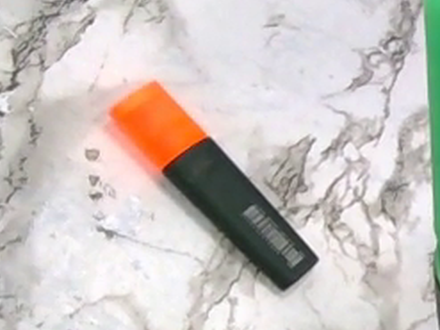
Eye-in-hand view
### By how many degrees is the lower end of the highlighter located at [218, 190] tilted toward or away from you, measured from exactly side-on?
Toward me by 7°

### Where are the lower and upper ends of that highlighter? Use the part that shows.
[301, 276] and [127, 95]

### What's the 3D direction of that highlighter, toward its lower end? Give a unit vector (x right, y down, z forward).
(0.66, 0.74, -0.15)

